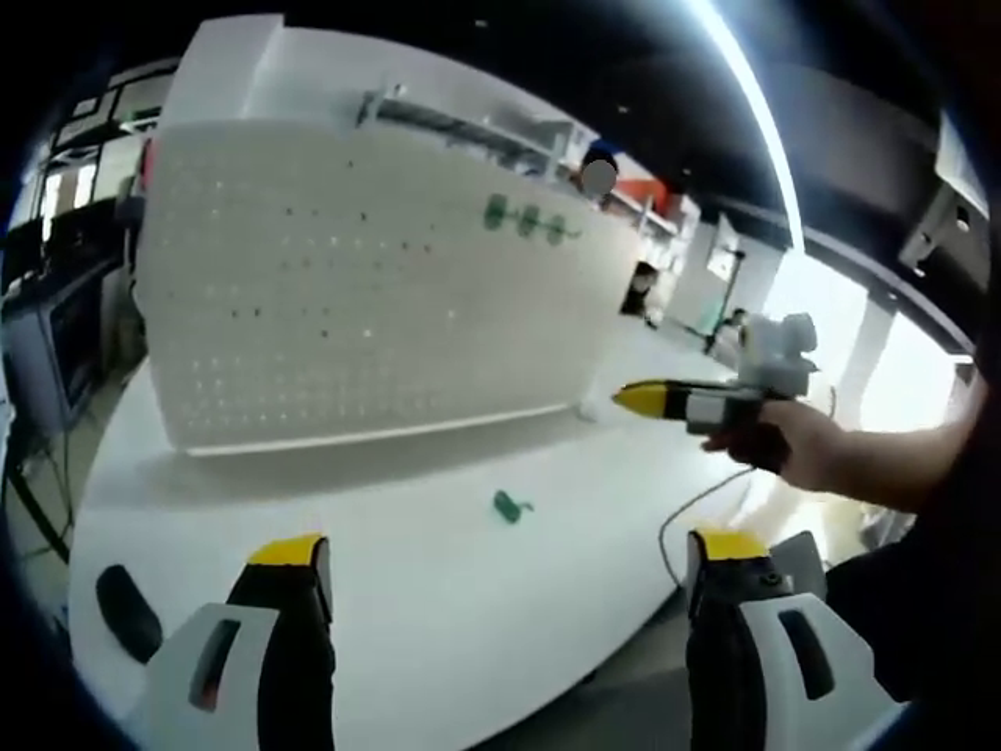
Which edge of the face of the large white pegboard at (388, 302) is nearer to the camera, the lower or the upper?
upper
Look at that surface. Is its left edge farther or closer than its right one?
closer
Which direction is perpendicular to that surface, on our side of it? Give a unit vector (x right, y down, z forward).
(0.54, 0.49, -0.68)
